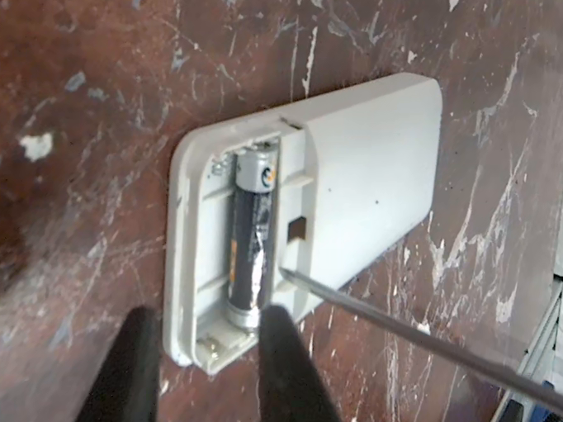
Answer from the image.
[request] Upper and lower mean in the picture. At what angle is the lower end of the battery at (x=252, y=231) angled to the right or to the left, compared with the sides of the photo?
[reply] to the left by 3 degrees
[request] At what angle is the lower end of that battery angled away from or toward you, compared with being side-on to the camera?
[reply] away from me by 27 degrees
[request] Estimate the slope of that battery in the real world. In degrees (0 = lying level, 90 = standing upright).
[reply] 0 degrees
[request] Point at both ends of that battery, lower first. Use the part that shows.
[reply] (x=247, y=330) and (x=256, y=142)
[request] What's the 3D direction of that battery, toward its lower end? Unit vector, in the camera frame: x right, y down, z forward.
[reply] (-0.07, 0.91, 0.41)
